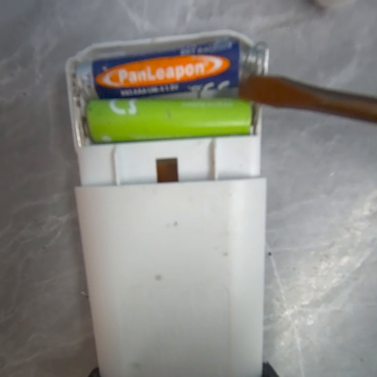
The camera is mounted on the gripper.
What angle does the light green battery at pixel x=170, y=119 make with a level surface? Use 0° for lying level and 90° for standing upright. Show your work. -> Ends: left x=87, y=123; right x=252, y=115
Axis, right to left (right, down, forward): [-1.00, 0.03, 0.03]
Up: [-0.07, 0.08, -0.99]
Result: 3°
